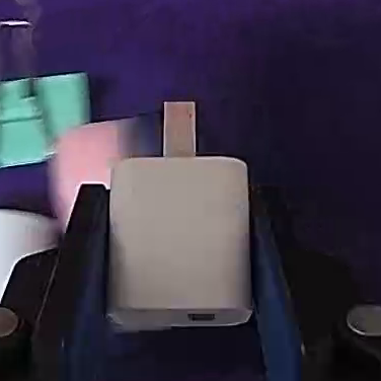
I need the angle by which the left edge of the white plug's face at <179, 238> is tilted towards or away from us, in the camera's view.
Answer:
away by 3°
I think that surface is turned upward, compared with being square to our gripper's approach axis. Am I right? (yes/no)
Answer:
yes
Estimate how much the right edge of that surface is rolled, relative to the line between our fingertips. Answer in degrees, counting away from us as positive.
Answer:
-3
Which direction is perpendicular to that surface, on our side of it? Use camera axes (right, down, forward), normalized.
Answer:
[-0.03, -0.19, -0.98]
